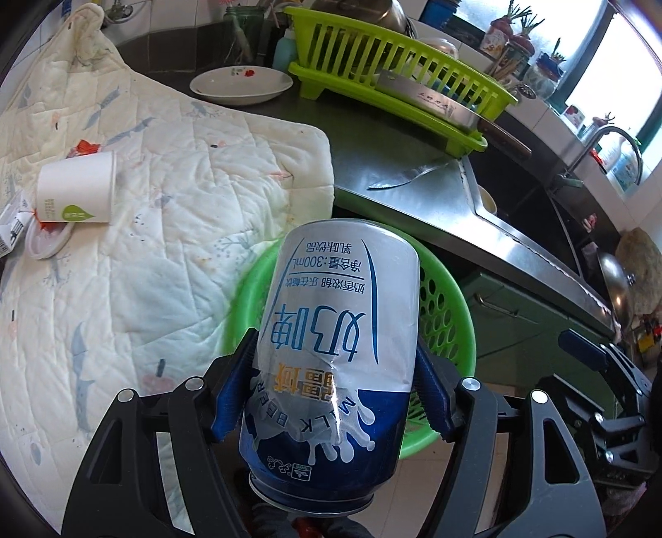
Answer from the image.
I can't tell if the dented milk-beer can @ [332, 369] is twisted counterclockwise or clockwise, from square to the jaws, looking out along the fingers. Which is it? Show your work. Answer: Ends: upper [359, 219]; lower [302, 513]
Axis, lower to upper (right, down, forward): (0.19, -0.91, 0.38)
Fingers: (0.00, -0.27, 0.96)
Result: clockwise
